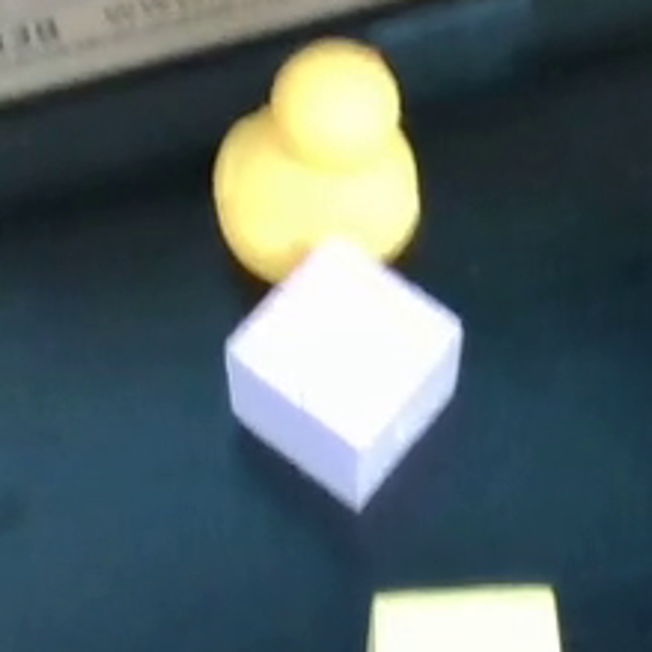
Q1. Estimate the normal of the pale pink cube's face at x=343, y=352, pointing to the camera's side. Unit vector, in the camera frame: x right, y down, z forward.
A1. x=-0.01, y=-0.45, z=-0.89

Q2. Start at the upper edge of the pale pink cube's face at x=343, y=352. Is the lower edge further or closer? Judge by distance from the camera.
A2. closer

